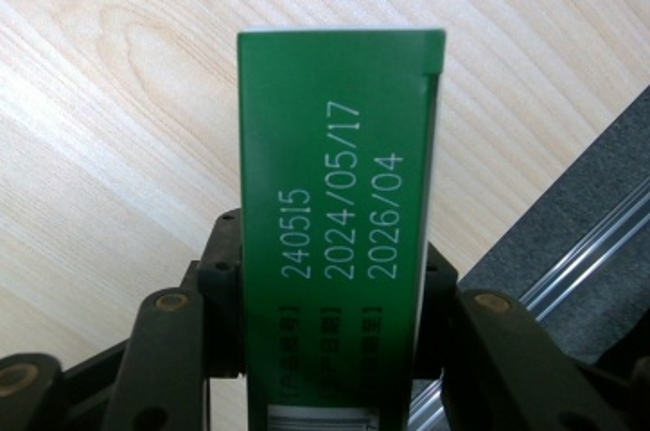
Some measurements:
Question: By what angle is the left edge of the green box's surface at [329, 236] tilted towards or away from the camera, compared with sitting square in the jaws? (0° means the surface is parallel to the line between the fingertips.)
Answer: 3° away from the camera

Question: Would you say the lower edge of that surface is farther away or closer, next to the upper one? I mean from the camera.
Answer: Farther away

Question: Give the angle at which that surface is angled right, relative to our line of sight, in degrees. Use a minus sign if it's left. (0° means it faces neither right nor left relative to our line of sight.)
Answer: 5

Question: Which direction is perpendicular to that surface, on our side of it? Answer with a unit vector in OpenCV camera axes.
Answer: (0.07, 0.29, -0.95)

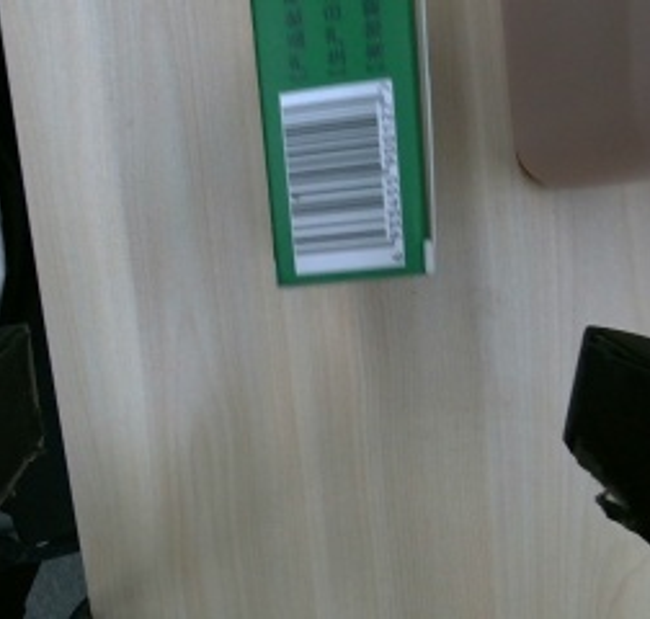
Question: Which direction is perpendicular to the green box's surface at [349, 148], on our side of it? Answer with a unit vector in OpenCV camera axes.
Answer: (0.00, 0.14, -0.99)

